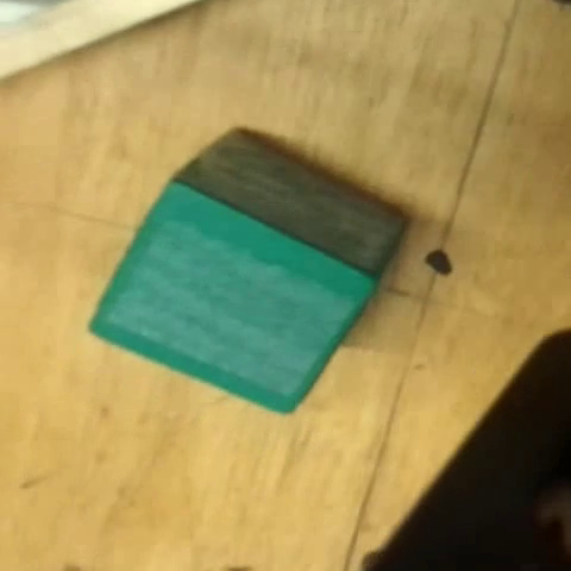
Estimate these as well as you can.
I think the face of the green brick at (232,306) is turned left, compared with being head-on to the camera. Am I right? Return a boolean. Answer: true
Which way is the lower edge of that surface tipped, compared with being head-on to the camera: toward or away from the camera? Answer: away from the camera
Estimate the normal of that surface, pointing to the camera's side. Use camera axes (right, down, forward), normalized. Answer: x=-0.28, y=0.45, z=-0.84
